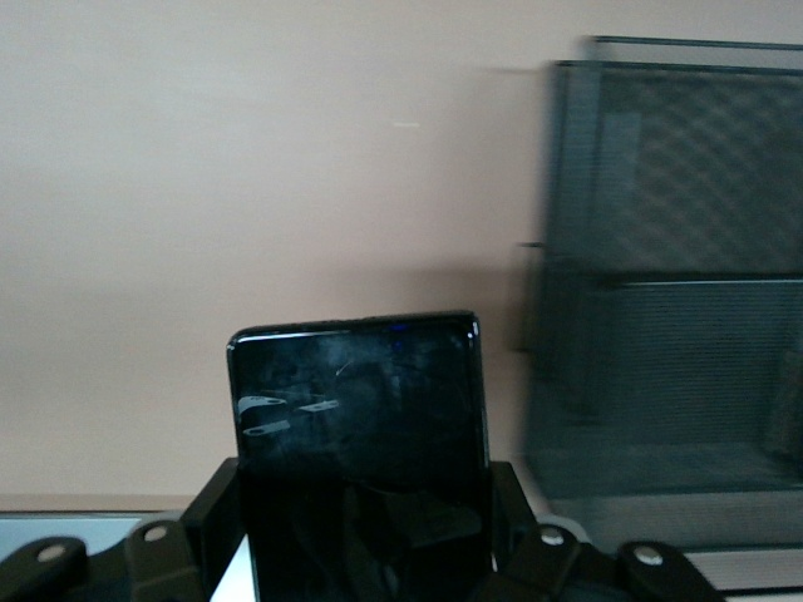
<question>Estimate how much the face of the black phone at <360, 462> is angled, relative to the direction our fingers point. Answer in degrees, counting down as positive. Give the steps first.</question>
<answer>Normal (right, down, forward): (-0.01, 0.06, -1.00)
Fingers: (0.00, -0.11, 0.99)
Result: -3</answer>
